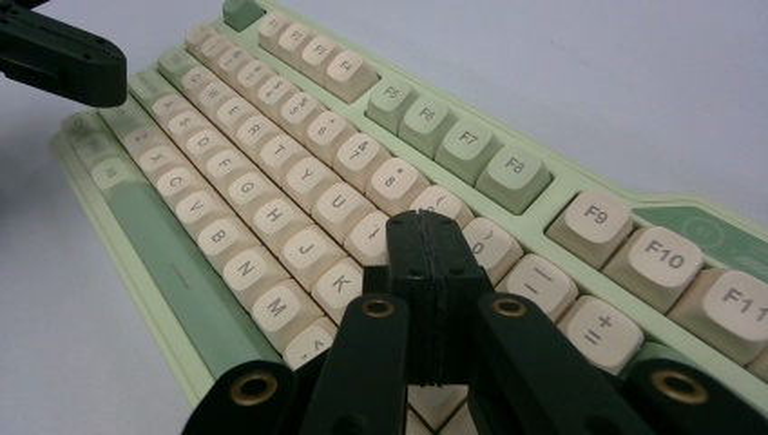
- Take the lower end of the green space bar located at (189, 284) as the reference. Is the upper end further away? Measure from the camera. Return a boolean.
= true
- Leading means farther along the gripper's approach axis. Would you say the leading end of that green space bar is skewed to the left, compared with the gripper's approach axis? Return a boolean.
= true
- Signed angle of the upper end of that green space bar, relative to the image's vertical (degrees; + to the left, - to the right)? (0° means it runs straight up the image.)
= 34
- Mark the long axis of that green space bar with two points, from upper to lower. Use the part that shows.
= (121, 182) and (255, 379)
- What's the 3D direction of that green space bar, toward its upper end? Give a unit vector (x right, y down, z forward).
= [-0.68, -0.56, 0.48]
